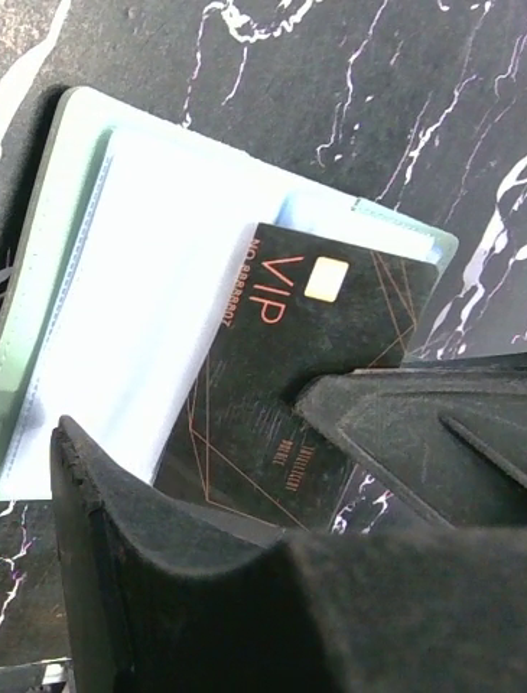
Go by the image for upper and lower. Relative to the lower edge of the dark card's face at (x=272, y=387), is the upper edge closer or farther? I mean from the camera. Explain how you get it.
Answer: Normal (right, down, forward): [0.24, 0.26, -0.94]
Result: Closer.
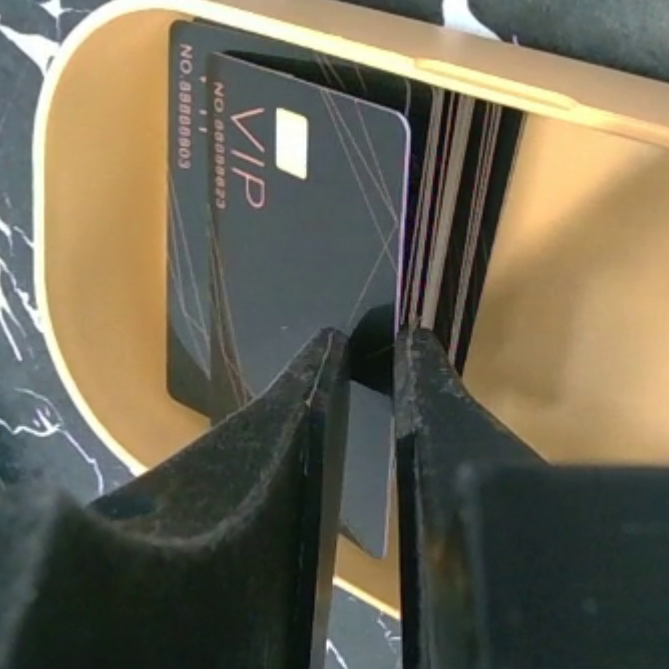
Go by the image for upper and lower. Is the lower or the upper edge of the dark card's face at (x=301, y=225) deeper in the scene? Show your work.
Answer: Normal (right, down, forward): [-0.62, 0.36, -0.70]
Result: The lower edge.
